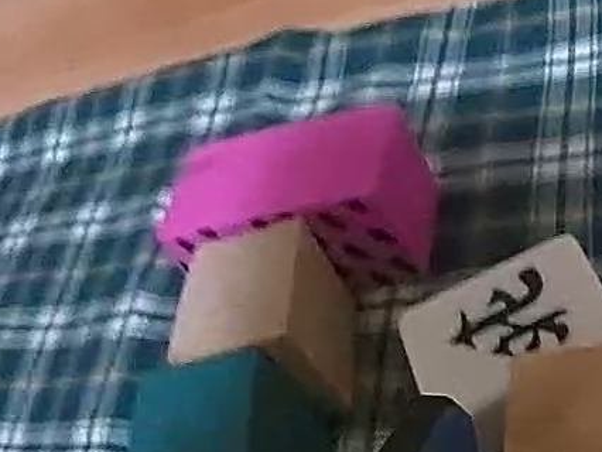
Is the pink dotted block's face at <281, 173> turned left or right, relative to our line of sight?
left
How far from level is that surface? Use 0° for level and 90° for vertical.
2 deg
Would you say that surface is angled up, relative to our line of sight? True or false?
true
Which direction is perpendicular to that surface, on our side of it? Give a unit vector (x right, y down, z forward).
x=-0.46, y=-0.61, z=-0.64
